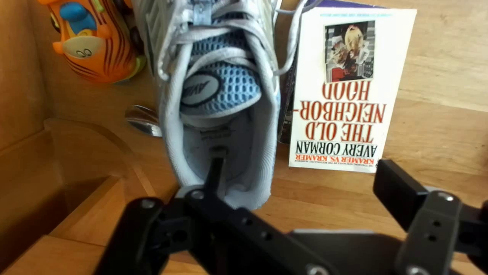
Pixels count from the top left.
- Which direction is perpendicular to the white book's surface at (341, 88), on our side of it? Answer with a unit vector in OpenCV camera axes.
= [-0.13, 0.41, -0.90]
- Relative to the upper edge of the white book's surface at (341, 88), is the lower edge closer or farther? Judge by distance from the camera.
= farther
